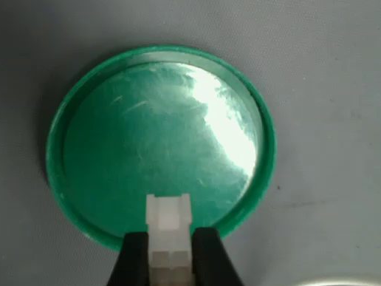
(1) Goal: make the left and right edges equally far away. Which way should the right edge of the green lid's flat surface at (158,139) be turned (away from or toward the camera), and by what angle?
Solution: turn it 2° toward the camera
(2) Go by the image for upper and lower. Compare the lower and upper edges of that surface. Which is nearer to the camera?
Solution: upper
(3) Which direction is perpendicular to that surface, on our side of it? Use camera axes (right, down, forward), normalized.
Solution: (0.10, 0.38, -0.92)
